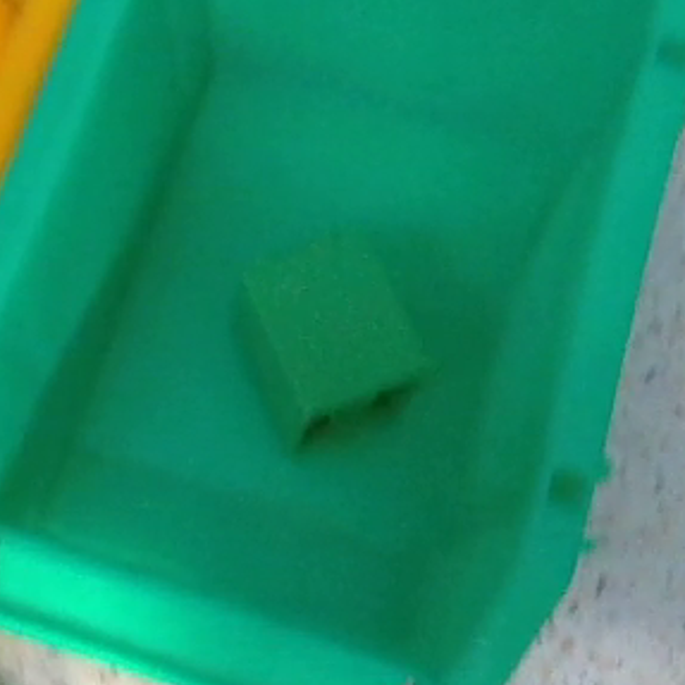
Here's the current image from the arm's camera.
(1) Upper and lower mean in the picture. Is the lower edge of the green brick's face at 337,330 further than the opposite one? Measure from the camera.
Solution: No.
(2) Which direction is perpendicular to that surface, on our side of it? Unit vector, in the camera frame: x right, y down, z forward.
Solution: x=0.09, y=-0.41, z=-0.91
